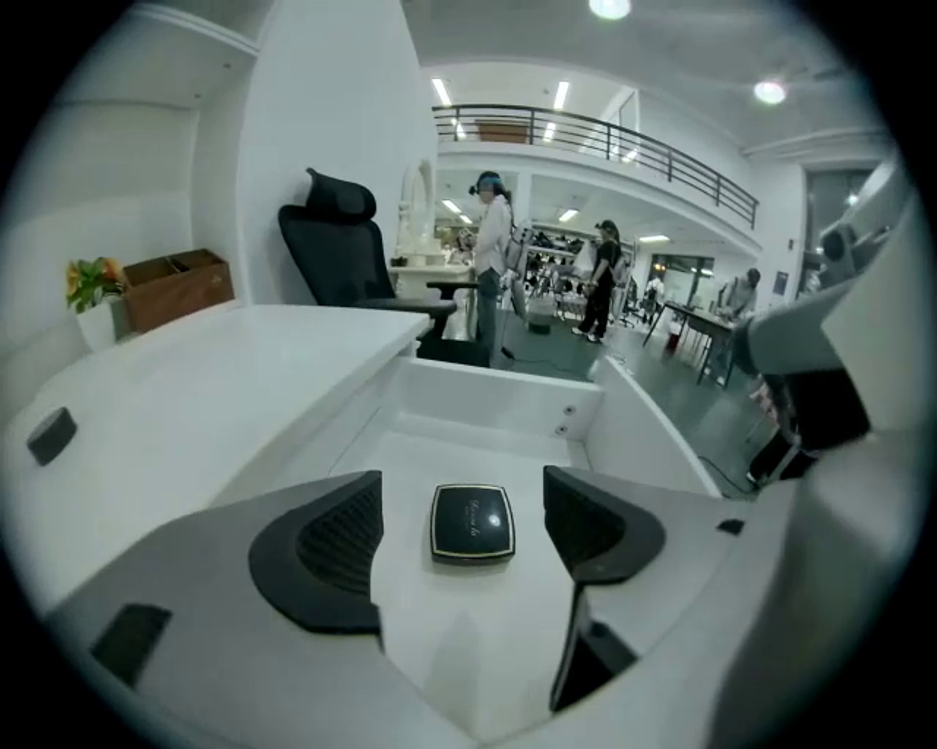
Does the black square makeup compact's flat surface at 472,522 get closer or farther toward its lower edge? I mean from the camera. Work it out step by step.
Normal (right, down, forward): x=0.07, y=-0.86, z=-0.50
Result: closer
